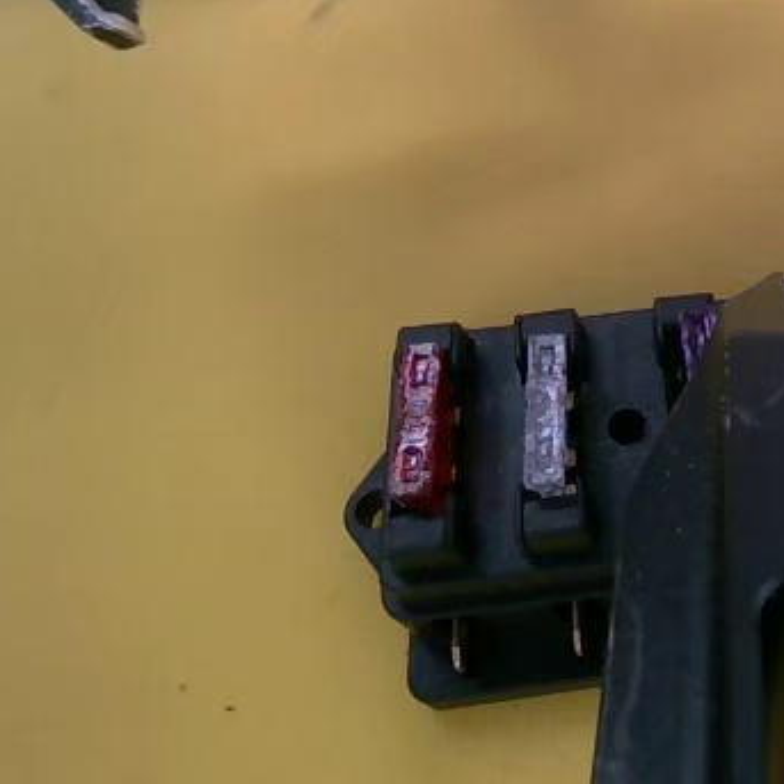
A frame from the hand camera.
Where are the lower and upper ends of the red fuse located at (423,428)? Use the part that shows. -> (420,515) and (427,343)
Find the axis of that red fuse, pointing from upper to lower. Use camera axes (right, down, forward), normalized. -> (-0.03, 0.86, -0.51)
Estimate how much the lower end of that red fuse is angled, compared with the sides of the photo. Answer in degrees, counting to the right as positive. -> -2
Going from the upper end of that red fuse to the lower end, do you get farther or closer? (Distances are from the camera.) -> closer
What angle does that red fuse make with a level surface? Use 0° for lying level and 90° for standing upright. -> 7 degrees
